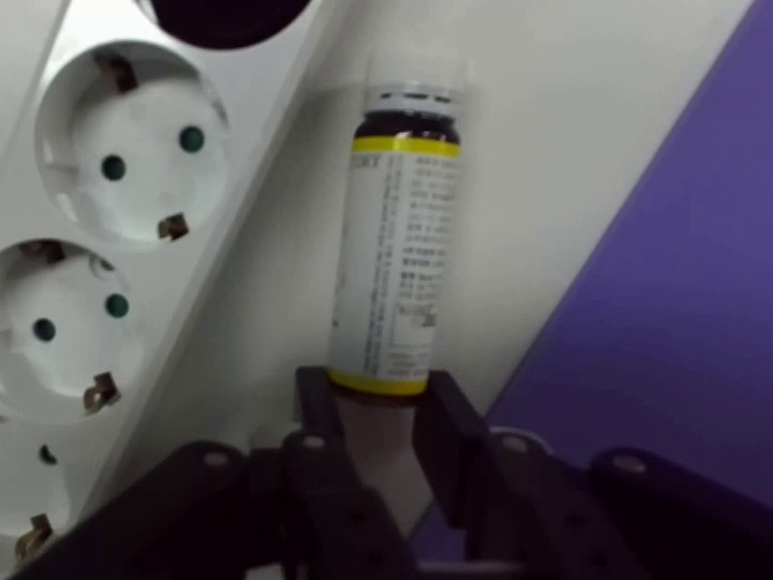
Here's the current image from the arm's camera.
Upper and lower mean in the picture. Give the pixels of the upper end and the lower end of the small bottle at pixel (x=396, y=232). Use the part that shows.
(x=420, y=54) and (x=375, y=395)
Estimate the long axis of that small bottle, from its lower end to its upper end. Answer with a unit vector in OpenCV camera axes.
[0.12, -0.99, -0.06]
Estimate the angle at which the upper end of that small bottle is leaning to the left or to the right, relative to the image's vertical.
7° to the right.
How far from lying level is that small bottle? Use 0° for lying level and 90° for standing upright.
4°.
